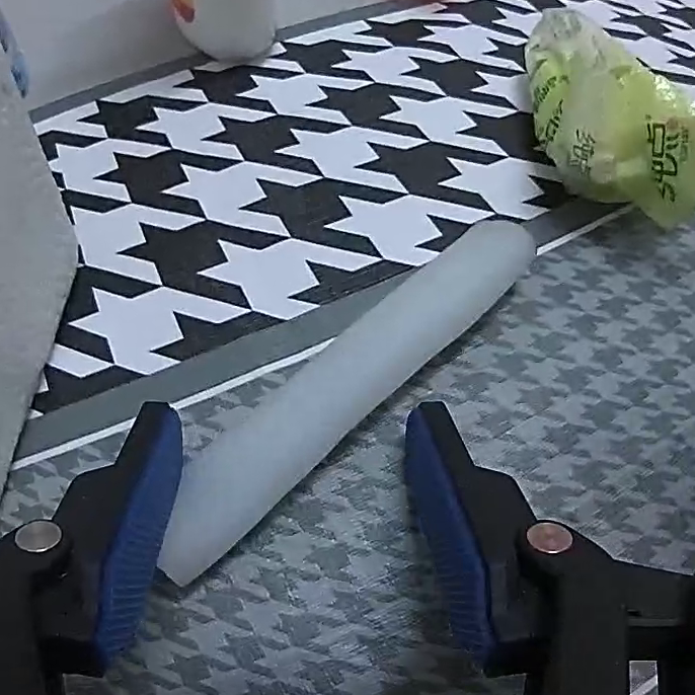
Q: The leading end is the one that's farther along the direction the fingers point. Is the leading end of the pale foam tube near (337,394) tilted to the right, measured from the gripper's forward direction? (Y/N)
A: Y
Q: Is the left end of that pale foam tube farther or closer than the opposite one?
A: closer
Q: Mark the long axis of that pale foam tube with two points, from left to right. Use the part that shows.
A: (148,554) and (518,223)
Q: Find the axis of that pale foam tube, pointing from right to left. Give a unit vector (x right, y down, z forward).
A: x=-0.70, y=0.62, z=-0.35
